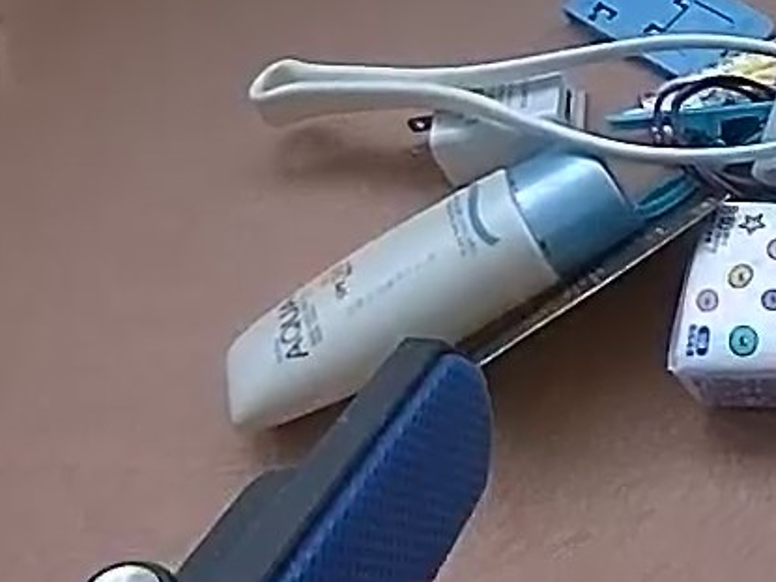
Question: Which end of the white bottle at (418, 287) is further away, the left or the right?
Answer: The left end

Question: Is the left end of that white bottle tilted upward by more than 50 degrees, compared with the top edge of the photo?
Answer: No

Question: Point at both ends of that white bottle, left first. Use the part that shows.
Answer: (220, 398) and (619, 175)

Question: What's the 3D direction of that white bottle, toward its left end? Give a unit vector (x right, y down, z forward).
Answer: [-0.85, 0.47, 0.26]

